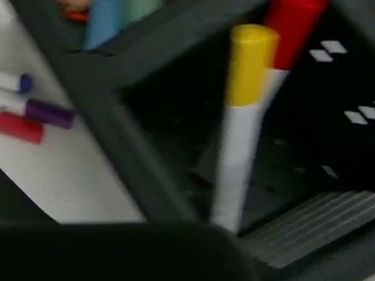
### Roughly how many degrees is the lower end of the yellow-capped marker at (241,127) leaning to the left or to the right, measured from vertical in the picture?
8° to the left

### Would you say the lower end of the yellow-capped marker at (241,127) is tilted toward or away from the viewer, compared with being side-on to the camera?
away from the viewer

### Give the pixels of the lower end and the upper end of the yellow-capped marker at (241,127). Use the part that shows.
(225,230) and (256,25)

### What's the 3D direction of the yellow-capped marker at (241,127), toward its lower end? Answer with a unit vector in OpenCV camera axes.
(-0.06, 0.72, 0.69)

